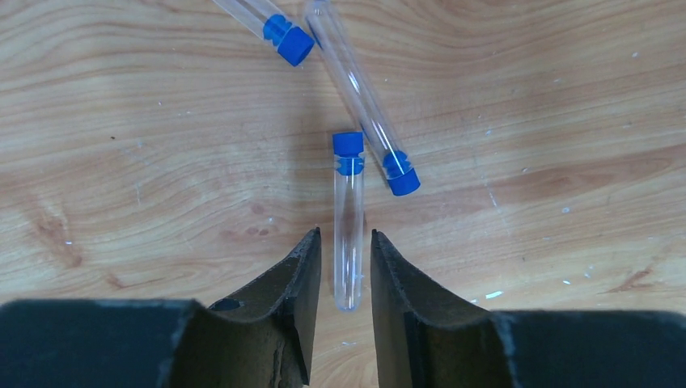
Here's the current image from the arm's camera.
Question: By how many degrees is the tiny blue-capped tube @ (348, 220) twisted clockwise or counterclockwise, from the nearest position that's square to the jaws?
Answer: 0°

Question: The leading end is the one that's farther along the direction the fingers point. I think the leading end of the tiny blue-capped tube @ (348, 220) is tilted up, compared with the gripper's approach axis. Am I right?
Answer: yes

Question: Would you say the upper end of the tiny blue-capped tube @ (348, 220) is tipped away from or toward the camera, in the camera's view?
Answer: toward the camera

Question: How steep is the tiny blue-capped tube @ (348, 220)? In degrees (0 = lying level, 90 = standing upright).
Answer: 4°

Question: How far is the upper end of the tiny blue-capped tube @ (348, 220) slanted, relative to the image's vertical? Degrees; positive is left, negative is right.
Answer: -1

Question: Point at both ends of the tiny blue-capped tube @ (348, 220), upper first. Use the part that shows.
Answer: (349, 132) and (347, 310)

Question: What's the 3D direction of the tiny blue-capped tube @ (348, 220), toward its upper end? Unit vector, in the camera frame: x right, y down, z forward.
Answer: [0.01, -0.94, -0.35]

